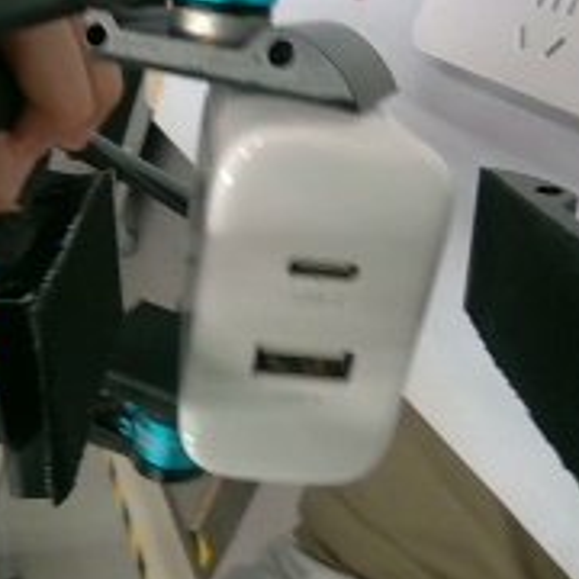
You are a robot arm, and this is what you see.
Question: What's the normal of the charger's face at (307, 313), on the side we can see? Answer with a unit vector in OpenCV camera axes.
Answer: (0.08, 0.44, -0.89)

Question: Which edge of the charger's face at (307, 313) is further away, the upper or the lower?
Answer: lower

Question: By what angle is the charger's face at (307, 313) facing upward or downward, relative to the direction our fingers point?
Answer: 3° down

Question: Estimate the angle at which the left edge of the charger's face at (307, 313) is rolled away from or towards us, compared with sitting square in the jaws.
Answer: 0°

